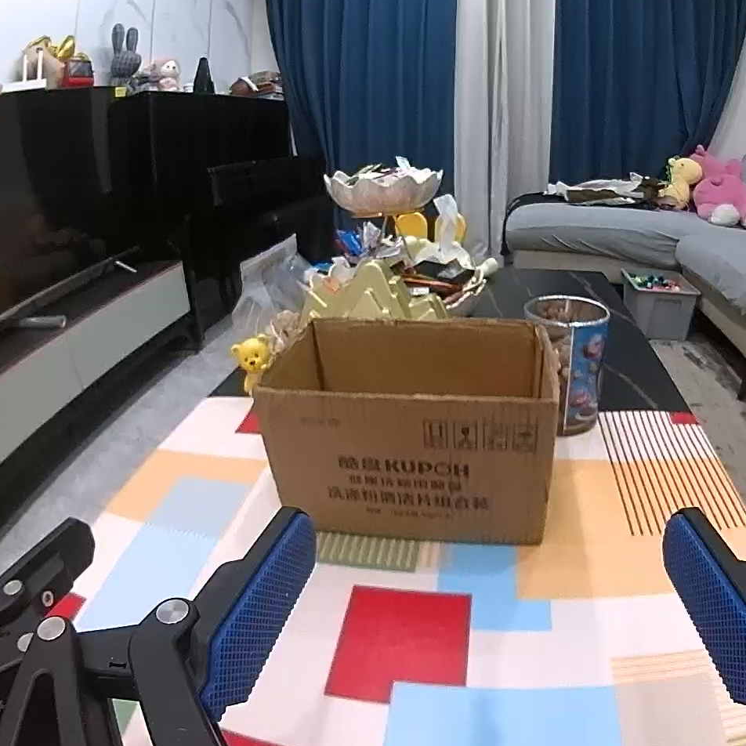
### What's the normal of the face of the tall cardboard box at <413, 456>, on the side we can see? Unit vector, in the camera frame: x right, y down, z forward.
x=-0.25, y=0.47, z=-0.85

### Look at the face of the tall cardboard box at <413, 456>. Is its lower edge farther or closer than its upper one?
farther

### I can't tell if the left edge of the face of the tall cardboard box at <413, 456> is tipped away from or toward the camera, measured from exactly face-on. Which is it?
away

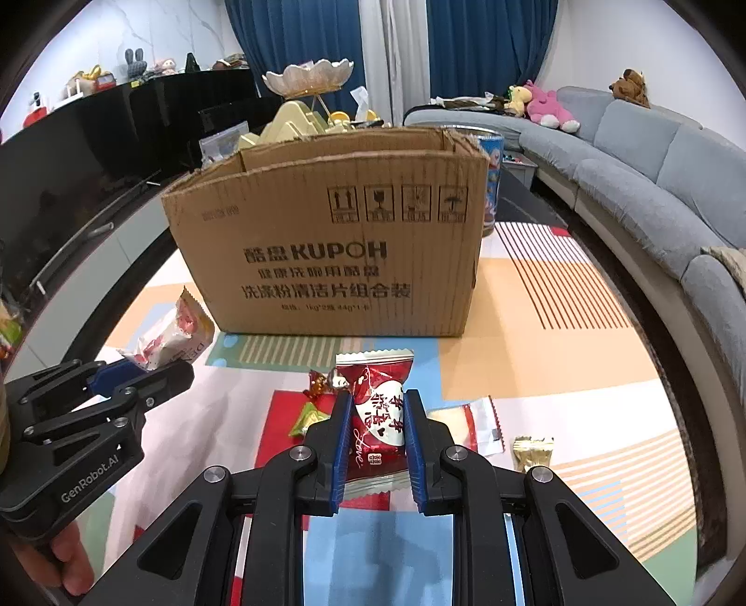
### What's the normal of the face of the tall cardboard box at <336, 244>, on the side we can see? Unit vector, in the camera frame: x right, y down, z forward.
x=-0.09, y=0.68, z=-0.73

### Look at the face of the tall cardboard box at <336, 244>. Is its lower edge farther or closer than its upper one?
farther

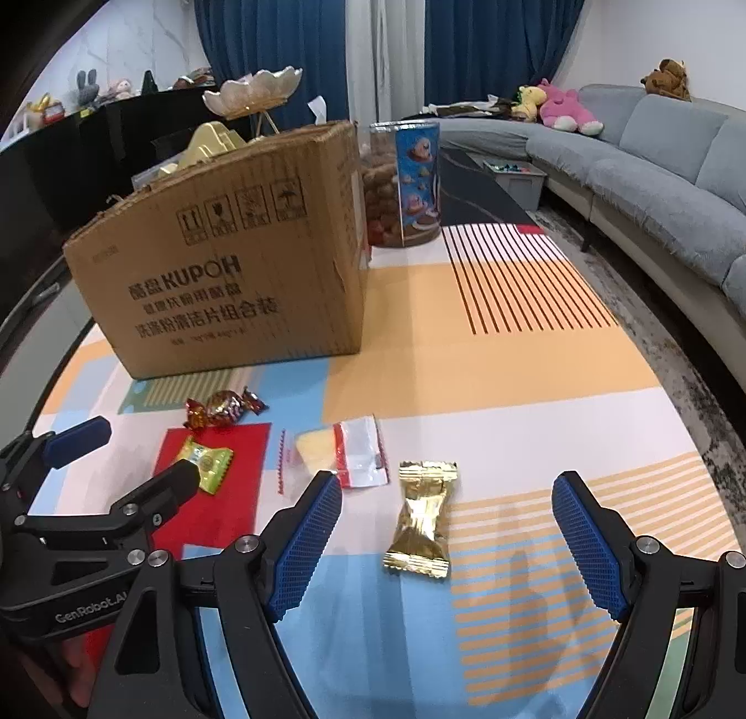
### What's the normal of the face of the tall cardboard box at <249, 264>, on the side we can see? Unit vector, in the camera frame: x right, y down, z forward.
x=-0.03, y=0.70, z=-0.72

